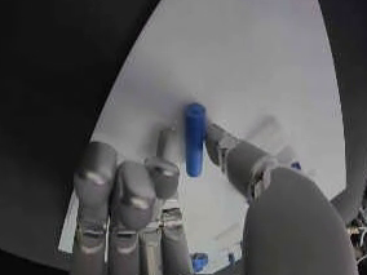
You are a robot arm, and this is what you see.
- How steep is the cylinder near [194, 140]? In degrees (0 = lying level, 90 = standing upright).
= 3 deg
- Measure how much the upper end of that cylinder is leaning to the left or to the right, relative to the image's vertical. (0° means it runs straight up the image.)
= to the right by 2 deg
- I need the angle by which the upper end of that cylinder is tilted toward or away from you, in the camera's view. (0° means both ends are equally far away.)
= toward me by 40 deg
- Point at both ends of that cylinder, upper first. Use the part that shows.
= [195, 102] and [193, 177]
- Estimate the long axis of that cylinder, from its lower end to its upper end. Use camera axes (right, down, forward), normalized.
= (-0.02, -0.79, -0.61)
